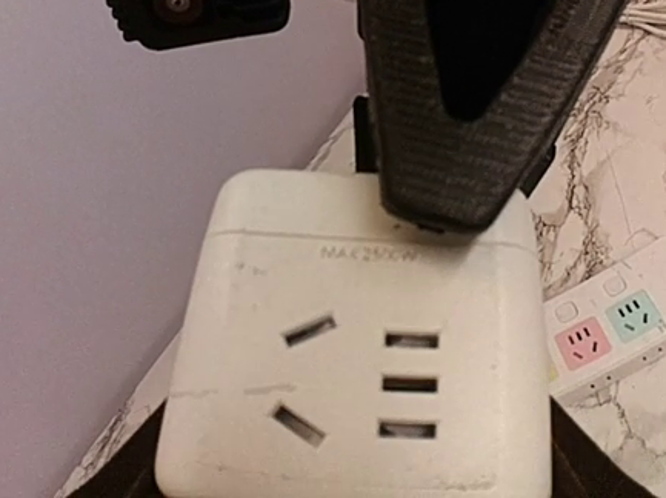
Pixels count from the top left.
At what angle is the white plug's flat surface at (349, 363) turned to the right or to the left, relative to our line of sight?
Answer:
4° to the left.
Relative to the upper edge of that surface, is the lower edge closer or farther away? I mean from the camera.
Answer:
Closer.
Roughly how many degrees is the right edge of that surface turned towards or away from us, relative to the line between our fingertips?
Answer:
3° towards us.
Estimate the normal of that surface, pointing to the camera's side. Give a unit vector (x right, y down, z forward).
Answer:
x=-0.10, y=-0.43, z=-0.90
